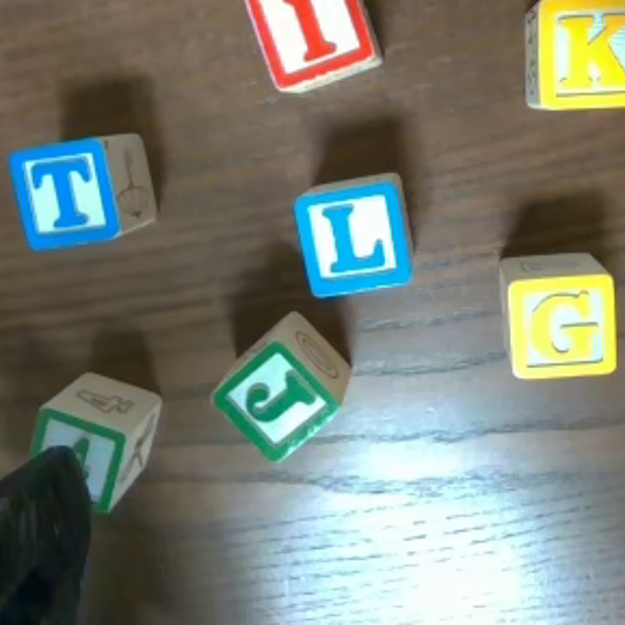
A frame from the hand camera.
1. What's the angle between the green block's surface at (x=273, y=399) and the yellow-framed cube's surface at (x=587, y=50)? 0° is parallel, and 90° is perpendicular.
3 degrees
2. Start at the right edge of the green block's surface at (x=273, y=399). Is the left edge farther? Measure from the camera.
yes
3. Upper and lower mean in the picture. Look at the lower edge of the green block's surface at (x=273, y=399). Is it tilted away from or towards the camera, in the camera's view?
away from the camera
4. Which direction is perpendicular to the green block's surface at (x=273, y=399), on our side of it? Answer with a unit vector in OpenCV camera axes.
(-0.17, 0.25, -0.95)
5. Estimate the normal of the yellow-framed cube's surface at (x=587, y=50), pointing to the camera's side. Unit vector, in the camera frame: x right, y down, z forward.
(-0.16, 0.30, -0.94)
